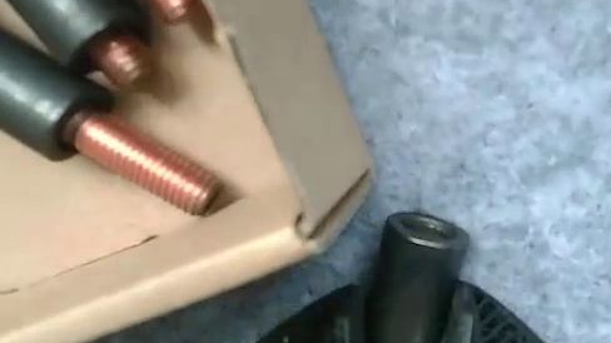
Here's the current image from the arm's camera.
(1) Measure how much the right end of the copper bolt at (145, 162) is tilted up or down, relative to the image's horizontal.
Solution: down by 30 degrees
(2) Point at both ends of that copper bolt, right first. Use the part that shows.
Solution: (213, 201) and (70, 119)
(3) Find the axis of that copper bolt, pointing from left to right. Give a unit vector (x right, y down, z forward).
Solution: [0.85, 0.52, -0.04]
